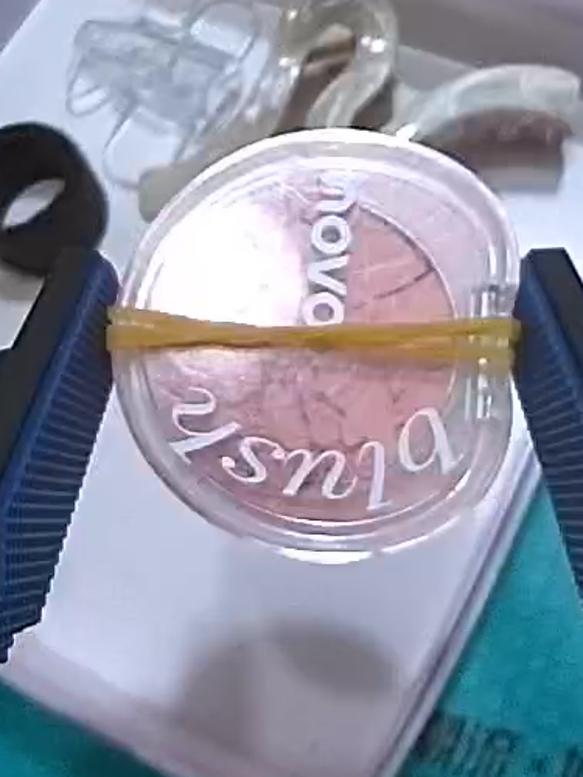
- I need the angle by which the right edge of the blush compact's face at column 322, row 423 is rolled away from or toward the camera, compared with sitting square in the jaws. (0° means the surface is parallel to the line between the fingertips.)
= 2 degrees toward the camera
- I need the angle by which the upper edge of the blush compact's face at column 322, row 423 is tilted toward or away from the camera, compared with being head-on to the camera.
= 6 degrees away from the camera
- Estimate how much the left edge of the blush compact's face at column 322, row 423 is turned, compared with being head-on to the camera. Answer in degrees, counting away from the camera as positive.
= 1
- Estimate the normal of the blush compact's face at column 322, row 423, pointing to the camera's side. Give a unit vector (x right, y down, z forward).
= (-0.05, -0.14, -0.99)
